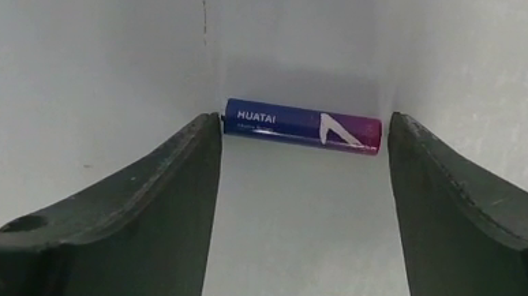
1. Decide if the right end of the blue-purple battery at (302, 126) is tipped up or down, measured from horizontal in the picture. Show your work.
Ends: right (381, 137); left (224, 115)
Result: Down.
